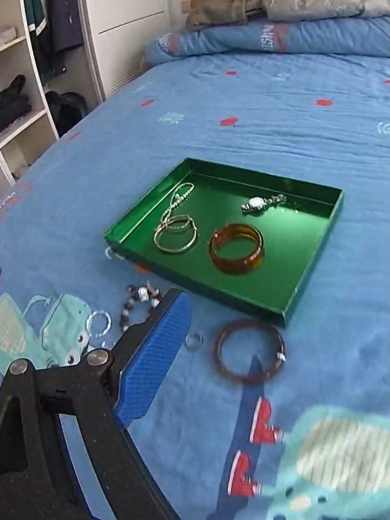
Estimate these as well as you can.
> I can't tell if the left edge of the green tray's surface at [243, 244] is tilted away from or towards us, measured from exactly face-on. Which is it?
Away from us
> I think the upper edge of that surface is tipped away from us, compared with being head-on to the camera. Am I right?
Yep
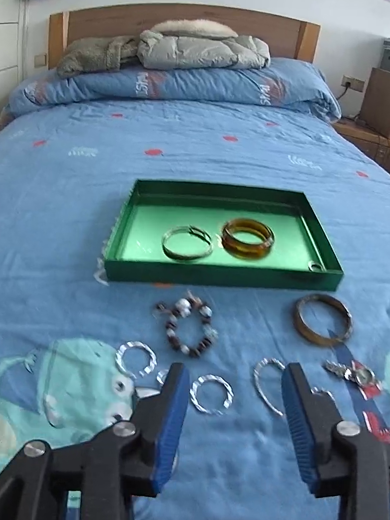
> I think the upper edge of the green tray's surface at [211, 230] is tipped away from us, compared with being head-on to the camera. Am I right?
Yep
